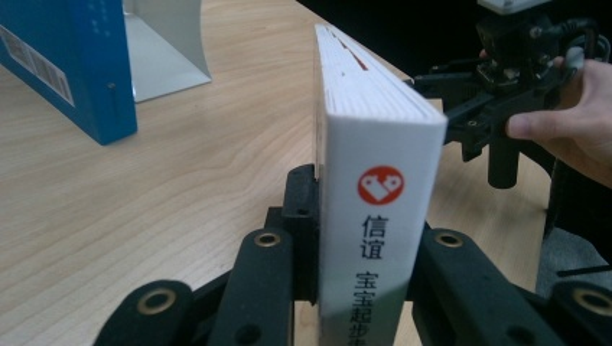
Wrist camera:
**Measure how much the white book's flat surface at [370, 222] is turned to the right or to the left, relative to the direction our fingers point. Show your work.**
Normal (right, down, forward): (-0.03, 0.46, -0.89)
Fingers: (0.00, -0.30, 0.95)
Result: left by 2°

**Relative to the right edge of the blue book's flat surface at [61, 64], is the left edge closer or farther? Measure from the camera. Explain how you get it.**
Normal (right, down, forward): (-0.52, 0.53, -0.67)
Result: farther

